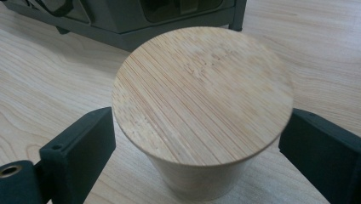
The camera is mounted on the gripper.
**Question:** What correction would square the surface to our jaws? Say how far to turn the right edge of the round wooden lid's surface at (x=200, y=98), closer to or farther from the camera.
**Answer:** Turn it 6° farther from the camera.

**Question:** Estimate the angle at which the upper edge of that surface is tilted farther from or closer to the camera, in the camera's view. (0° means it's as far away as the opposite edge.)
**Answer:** 35° farther from the camera.

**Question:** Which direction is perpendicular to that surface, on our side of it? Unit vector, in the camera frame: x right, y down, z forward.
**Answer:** x=-0.09, y=-0.56, z=-0.82

